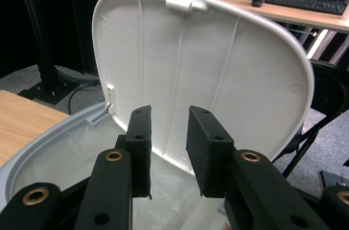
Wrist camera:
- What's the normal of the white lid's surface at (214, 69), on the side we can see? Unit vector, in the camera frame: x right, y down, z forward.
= x=-0.54, y=0.55, z=-0.64
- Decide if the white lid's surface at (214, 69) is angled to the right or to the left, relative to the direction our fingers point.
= Left.
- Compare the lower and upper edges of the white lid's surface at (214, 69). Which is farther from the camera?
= Lower.
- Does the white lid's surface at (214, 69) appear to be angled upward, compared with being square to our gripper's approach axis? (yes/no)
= No.
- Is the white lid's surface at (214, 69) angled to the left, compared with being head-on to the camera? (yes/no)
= Yes.
